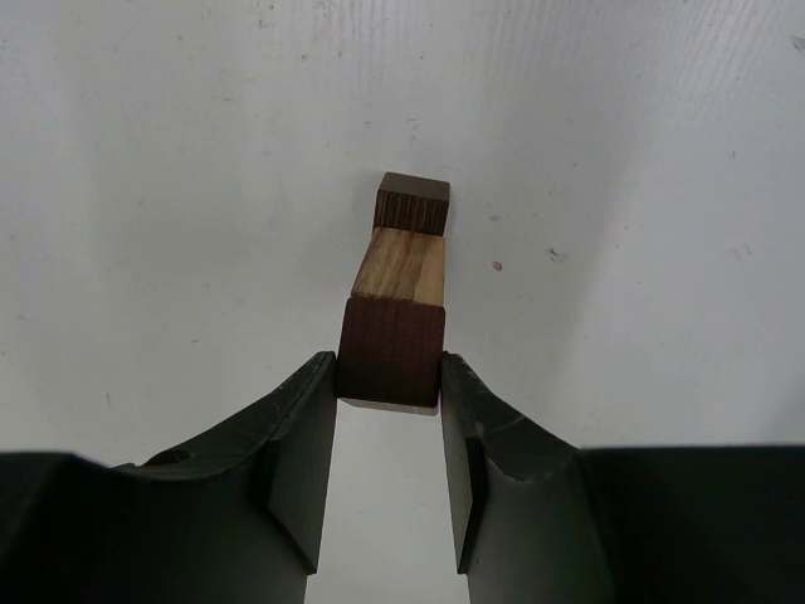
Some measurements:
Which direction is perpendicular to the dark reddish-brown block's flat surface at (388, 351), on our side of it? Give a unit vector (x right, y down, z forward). (-0.07, -0.22, -0.97)
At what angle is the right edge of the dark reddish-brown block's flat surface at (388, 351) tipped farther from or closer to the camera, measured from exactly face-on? 6 deg closer.
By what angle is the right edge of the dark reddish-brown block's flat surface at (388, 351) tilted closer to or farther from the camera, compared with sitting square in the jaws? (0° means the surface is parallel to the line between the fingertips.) 3 deg closer.
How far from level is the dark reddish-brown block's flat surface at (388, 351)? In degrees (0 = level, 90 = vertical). 42 deg.
